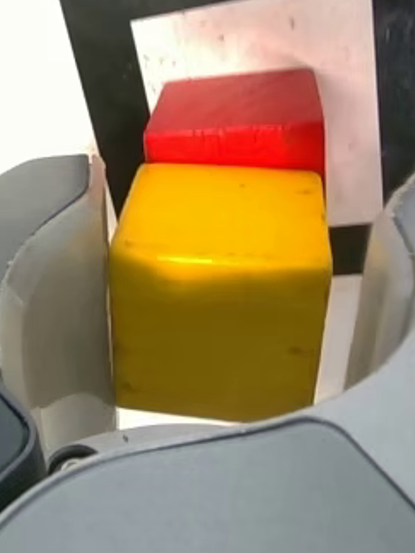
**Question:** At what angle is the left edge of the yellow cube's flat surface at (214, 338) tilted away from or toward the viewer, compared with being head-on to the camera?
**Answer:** 5° away from the viewer

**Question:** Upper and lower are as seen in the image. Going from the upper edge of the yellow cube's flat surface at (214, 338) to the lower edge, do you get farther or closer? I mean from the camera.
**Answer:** farther

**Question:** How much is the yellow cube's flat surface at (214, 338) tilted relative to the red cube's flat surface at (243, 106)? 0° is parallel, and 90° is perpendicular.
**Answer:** 86°

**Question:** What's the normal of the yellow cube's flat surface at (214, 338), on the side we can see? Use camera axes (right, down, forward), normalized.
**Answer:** x=-0.07, y=0.47, z=-0.88

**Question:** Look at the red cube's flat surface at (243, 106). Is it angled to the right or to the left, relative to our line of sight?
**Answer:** to the left

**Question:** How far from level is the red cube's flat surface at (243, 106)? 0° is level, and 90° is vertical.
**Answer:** 88°

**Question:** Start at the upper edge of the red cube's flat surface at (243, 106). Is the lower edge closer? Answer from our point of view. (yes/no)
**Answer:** yes

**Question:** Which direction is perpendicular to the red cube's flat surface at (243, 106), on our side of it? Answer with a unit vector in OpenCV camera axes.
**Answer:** x=-0.07, y=-0.85, z=-0.52

